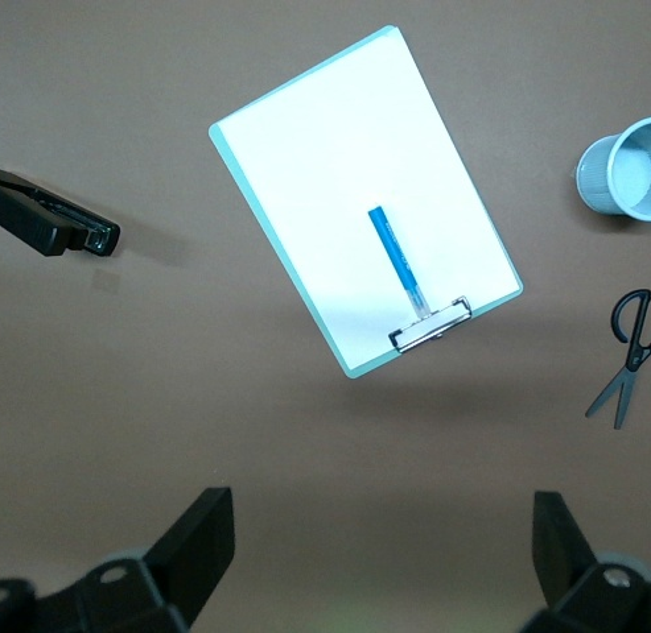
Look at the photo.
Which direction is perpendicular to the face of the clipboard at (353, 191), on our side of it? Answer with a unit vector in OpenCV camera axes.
(-0.18, 0.18, -0.97)

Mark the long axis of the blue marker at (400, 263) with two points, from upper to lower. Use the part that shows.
(373, 209) and (425, 317)

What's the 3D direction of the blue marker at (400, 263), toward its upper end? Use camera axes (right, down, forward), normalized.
(-0.46, -0.88, -0.14)

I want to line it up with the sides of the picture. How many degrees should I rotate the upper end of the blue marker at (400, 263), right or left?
turn it 26 degrees right

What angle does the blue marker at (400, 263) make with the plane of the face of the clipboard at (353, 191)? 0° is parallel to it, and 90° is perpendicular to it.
4 degrees

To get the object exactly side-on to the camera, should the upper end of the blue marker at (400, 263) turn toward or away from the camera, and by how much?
turn it 7 degrees away from the camera

